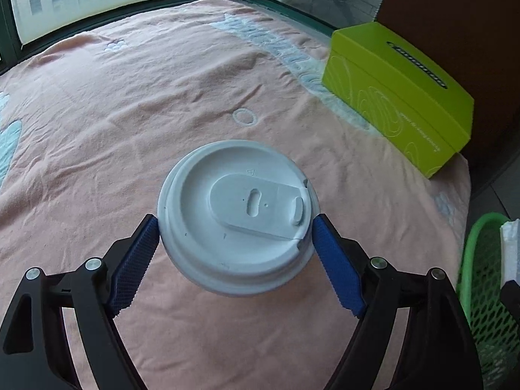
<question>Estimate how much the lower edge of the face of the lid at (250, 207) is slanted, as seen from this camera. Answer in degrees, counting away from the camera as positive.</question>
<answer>-19</answer>
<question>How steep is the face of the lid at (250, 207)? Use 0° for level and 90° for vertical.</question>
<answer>7°</answer>
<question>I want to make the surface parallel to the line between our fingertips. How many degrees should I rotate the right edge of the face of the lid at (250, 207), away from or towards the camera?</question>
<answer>turn it 5° towards the camera</answer>
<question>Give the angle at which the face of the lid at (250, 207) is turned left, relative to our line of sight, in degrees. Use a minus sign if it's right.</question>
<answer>-10</answer>
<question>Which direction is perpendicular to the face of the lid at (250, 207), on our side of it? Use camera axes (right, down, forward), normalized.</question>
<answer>[0.19, -0.37, -0.91]</answer>
